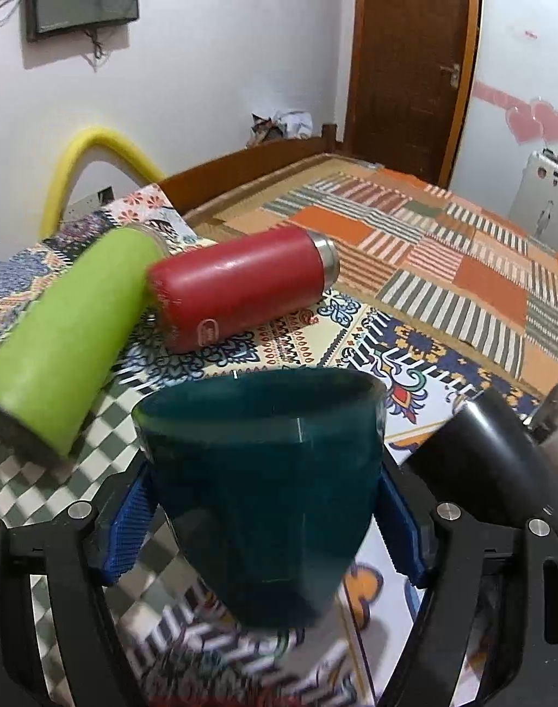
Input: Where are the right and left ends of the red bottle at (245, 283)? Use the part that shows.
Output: (338, 253) and (154, 316)
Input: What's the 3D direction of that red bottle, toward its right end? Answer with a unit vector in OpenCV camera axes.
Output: (0.85, -0.38, 0.38)
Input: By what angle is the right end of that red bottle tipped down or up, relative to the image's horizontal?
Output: Up by 19 degrees.
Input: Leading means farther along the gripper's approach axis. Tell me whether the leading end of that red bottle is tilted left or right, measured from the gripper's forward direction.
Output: Right.
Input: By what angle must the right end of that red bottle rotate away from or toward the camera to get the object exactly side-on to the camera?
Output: Turn it toward the camera by 23 degrees.
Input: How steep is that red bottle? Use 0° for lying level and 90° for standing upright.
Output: 1 degree.
